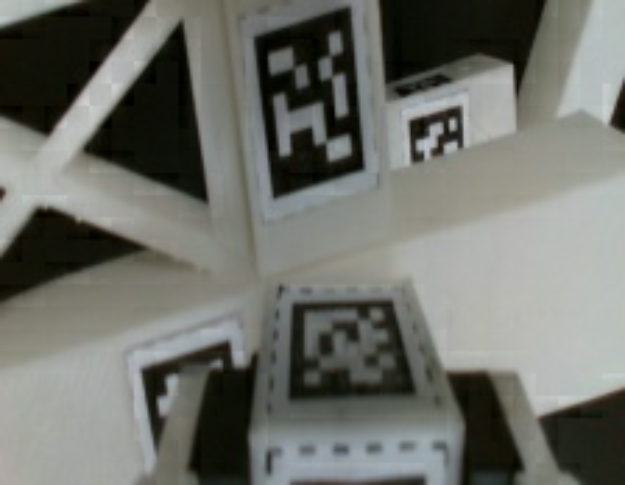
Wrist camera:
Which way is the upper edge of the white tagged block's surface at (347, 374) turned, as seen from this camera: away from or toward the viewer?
away
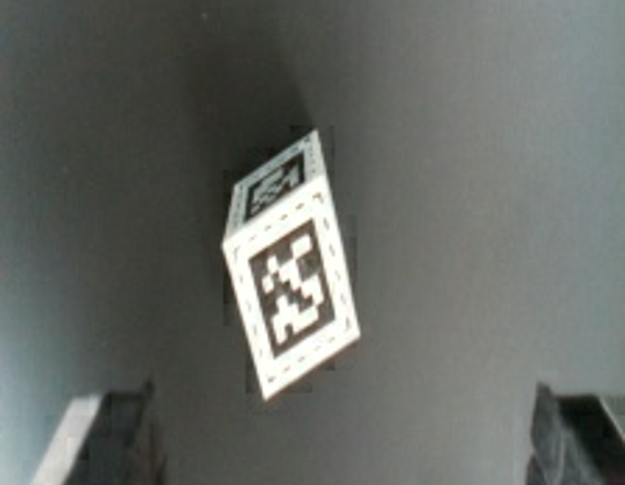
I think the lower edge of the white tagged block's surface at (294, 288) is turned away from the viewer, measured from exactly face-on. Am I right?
yes
